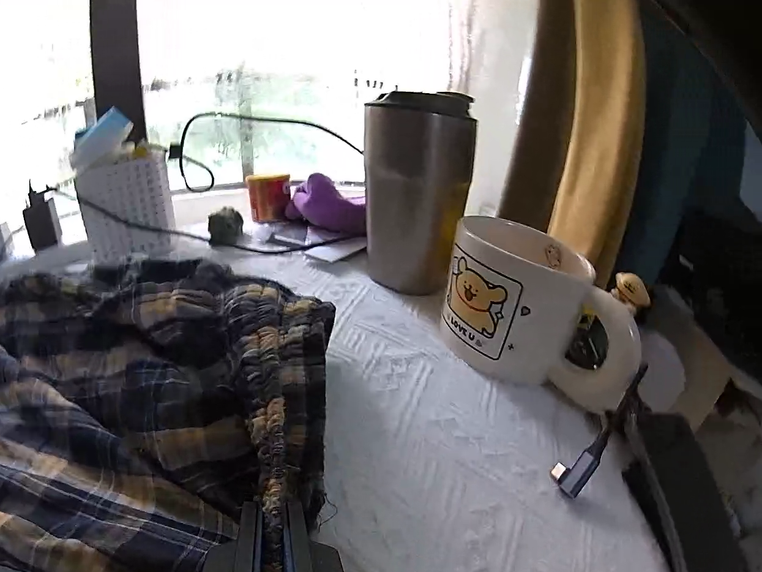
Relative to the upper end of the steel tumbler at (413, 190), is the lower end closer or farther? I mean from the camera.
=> Farther
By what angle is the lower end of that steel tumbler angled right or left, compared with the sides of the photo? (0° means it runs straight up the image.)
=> Left by 4°
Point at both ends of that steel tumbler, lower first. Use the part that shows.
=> (403, 294) and (416, 87)
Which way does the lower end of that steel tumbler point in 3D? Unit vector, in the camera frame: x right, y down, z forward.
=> x=-0.10, y=0.88, z=0.46
